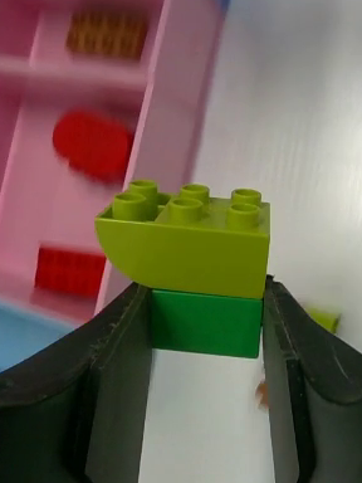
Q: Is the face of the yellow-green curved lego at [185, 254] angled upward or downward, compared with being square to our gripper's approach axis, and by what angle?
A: 22 deg up
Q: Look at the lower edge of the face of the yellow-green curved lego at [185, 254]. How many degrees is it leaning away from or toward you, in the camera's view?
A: 30 deg away
